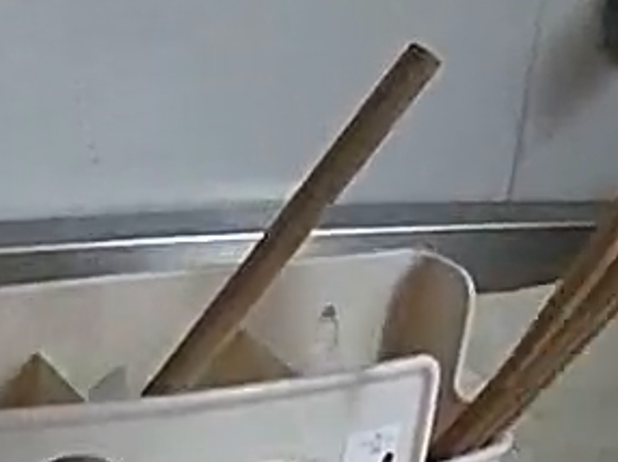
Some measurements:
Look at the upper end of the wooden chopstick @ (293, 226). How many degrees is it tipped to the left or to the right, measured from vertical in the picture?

right by 37°

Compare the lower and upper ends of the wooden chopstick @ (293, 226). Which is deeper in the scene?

lower

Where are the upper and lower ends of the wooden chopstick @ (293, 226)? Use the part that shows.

(427, 48) and (157, 403)

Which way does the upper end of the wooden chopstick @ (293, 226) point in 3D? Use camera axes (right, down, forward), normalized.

[0.60, -0.78, -0.18]

